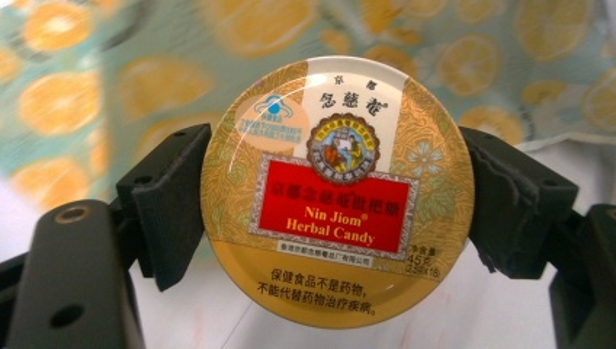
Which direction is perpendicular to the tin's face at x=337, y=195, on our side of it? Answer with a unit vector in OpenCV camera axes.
[-0.02, 0.05, -1.00]

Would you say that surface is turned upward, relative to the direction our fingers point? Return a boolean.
true

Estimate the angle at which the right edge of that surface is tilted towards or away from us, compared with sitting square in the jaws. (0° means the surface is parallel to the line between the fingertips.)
towards us by 1 deg

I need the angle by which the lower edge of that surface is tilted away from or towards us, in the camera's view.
away from us by 7 deg

